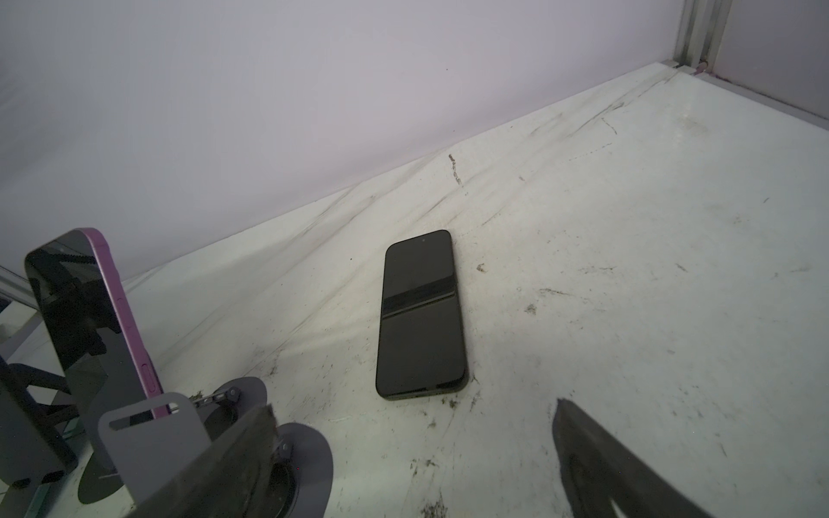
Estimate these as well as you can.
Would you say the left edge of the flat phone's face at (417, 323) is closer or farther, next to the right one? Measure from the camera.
farther
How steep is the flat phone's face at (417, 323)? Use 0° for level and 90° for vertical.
1 degree
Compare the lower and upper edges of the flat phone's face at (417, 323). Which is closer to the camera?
the lower edge
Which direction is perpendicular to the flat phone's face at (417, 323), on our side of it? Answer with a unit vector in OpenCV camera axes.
(-0.36, -0.62, -0.70)
